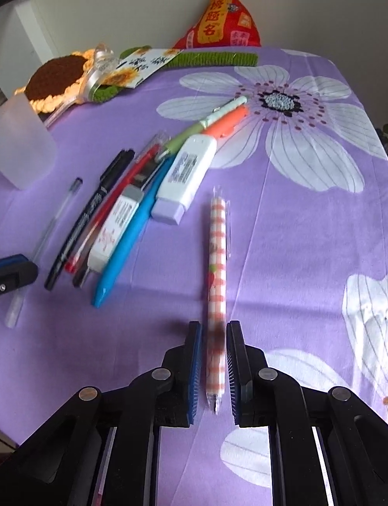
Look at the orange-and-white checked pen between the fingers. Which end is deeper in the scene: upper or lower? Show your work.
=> Ends: lower (214,412); upper (218,192)
Axis, upper to lower (right, down, forward): [-0.05, 0.91, -0.41]
Result: upper
